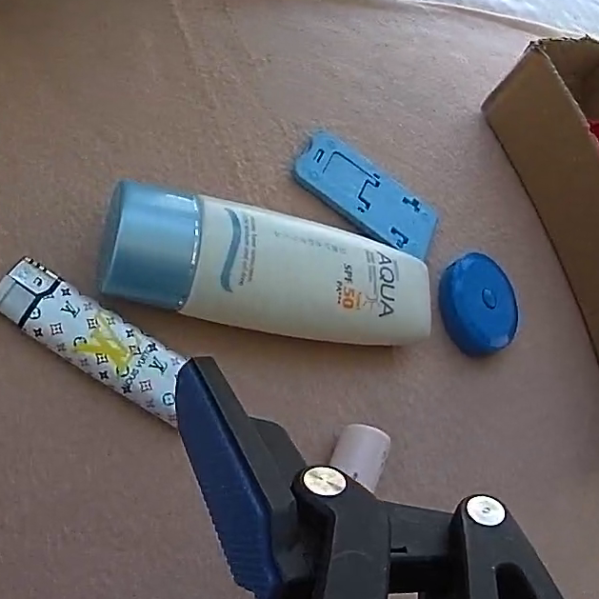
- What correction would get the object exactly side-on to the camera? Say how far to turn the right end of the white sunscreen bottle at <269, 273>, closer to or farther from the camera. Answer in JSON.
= {"turn": "closer", "degrees": 27}
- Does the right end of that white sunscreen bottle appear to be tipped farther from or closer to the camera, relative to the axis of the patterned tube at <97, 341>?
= farther
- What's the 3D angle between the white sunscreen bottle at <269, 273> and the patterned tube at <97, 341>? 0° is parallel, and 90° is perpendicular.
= 25 deg
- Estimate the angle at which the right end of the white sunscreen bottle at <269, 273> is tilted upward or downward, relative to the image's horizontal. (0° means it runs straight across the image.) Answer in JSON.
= {"direction": "down", "degrees": 13}
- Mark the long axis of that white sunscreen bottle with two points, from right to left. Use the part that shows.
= <434, 312> and <102, 234>
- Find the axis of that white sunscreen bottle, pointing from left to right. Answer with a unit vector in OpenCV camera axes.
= (0.86, 0.19, 0.47)
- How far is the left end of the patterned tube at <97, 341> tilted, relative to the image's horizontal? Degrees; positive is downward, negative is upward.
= -35
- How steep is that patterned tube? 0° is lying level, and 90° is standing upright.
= 0 deg
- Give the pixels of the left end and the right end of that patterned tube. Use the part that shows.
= <4, 274> and <189, 406>
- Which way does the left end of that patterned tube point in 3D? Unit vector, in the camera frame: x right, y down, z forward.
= (-0.80, -0.56, -0.23)
